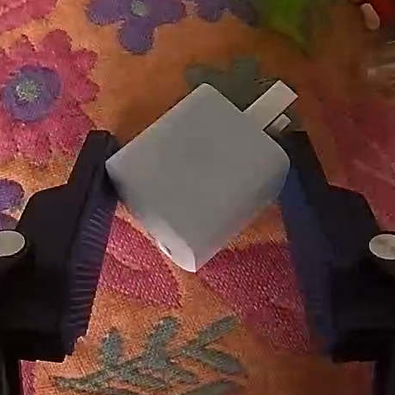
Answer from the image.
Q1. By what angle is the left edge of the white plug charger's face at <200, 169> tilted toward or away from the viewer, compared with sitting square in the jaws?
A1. 1 degree away.

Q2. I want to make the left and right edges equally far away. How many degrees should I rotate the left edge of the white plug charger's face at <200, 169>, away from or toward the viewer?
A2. 0 degrees.

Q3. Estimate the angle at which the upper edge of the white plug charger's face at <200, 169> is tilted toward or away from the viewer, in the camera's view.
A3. 17 degrees away.

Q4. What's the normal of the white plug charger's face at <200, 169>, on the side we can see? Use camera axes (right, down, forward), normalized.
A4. (0.00, -0.25, -0.97)

